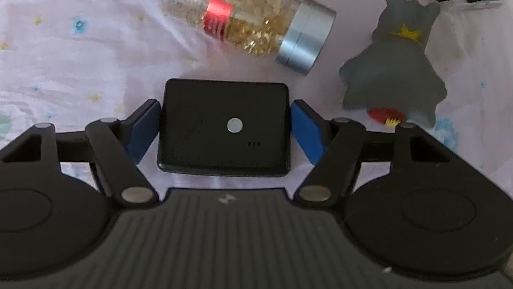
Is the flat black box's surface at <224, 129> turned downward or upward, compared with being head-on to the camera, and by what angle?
Up by 8 degrees.
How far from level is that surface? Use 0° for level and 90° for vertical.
4 degrees.
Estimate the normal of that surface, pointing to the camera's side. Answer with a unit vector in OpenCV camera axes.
x=0.08, y=-0.09, z=-0.99
